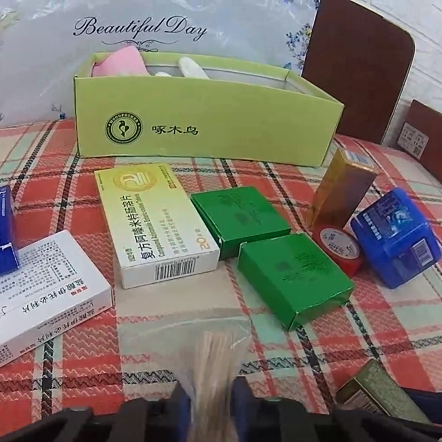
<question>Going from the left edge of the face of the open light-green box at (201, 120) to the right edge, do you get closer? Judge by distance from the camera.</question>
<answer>no</answer>
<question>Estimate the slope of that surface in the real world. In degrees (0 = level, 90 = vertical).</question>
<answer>88°</answer>
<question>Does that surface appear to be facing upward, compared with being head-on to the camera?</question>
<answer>no</answer>
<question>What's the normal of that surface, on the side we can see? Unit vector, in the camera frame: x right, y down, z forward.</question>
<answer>x=0.21, y=0.65, z=-0.73</answer>
